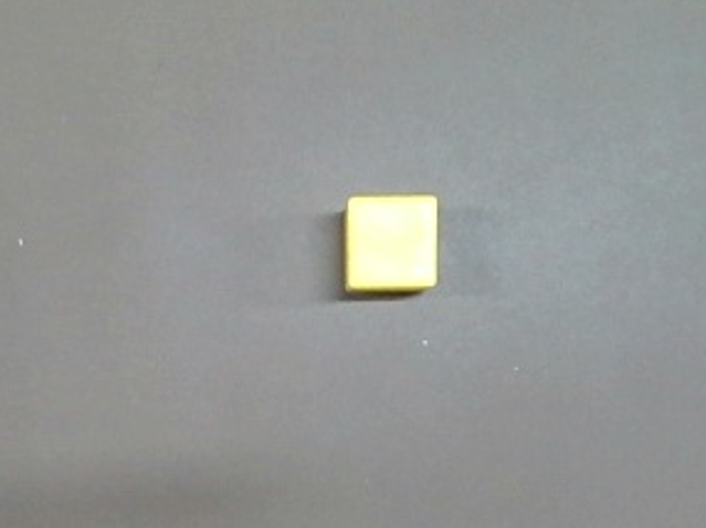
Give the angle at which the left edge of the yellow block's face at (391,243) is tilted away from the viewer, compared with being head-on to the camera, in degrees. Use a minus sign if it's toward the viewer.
-4

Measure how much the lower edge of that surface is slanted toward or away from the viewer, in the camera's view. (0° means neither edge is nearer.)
toward by 5°

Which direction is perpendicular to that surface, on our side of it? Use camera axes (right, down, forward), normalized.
x=0.02, y=-0.06, z=-1.00

